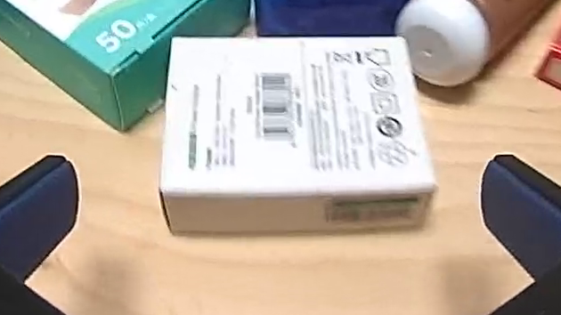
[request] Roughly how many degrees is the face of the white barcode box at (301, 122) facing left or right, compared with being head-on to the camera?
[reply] 5° right
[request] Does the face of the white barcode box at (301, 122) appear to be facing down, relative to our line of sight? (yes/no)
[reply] no
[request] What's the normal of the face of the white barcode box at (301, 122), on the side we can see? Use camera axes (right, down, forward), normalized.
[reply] x=0.04, y=-0.54, z=-0.84
